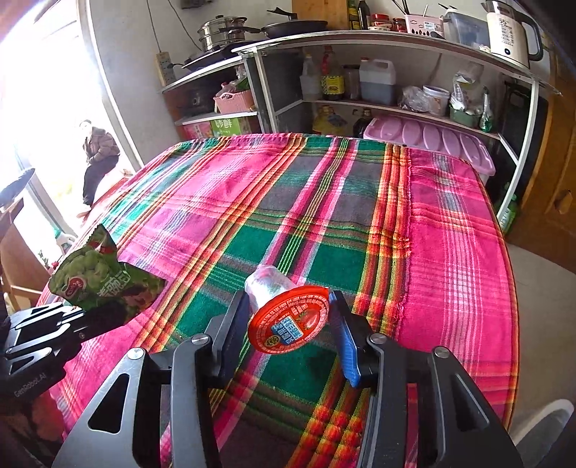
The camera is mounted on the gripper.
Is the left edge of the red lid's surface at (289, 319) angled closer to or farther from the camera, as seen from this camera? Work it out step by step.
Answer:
Normal (right, down, forward): (0.38, 0.39, -0.84)
Result: closer to the camera
